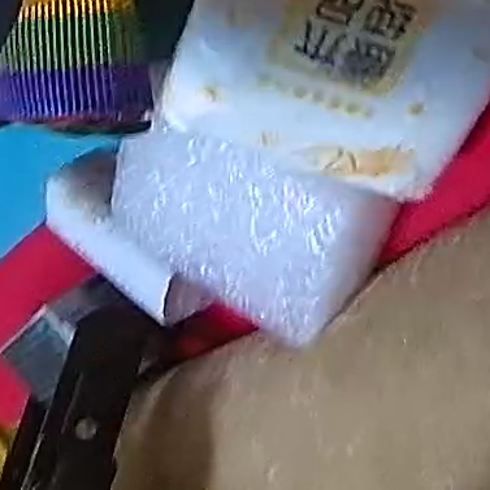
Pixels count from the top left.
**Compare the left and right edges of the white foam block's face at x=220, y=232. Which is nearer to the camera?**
Right

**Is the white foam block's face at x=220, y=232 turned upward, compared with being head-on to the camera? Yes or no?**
No

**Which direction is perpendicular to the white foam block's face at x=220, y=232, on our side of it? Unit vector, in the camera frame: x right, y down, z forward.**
[-0.61, 0.53, -0.59]

